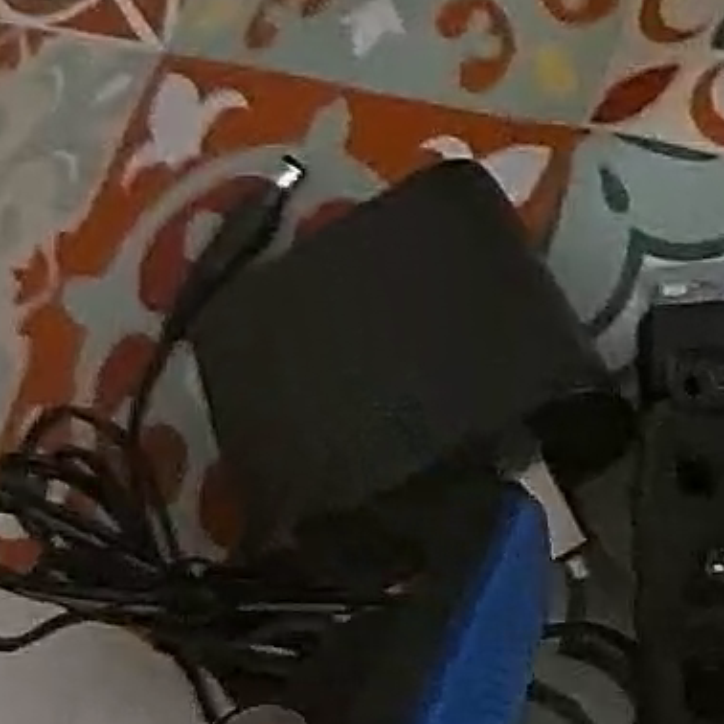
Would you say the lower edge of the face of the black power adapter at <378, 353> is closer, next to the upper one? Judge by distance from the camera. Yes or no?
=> Yes.
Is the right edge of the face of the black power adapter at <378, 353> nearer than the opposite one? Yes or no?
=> Yes.
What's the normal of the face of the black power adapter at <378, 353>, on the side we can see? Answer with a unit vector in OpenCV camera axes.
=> x=-0.36, y=-0.40, z=-0.84
